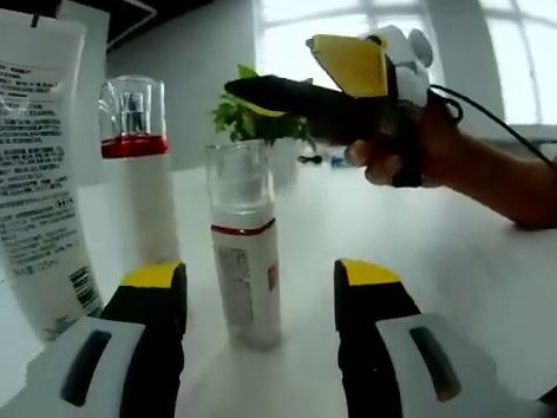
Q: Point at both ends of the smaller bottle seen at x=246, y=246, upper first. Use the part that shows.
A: x=236, y=141 and x=258, y=349
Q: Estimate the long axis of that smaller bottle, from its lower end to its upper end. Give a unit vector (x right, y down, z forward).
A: x=-0.07, y=-0.96, z=-0.25
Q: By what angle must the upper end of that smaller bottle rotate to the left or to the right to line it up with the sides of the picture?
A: turn it to the right by 6 degrees
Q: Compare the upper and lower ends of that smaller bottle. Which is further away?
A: the lower end
